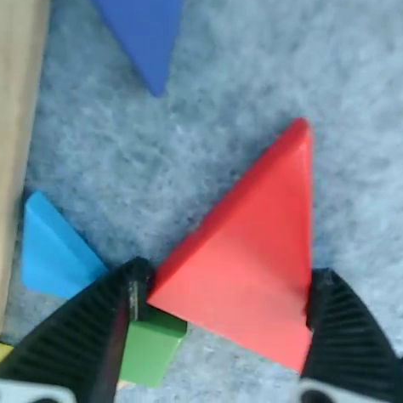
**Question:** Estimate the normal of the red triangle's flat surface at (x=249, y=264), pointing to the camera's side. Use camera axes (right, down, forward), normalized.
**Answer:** x=0.00, y=0.58, z=-0.82

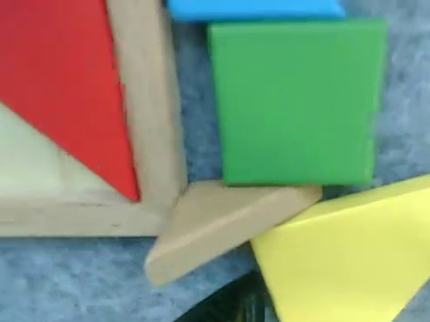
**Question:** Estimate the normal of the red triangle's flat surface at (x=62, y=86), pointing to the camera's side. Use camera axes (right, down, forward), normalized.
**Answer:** x=-0.13, y=0.35, z=-0.93

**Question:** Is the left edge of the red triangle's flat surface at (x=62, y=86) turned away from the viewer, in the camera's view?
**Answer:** Yep.

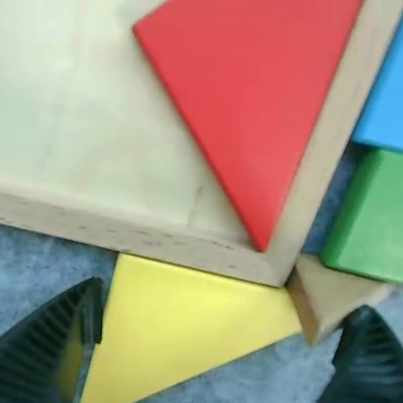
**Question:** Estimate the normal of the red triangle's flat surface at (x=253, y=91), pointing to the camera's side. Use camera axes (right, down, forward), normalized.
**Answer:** x=0.14, y=0.31, z=-0.94

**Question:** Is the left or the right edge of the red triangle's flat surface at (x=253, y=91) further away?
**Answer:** Right.

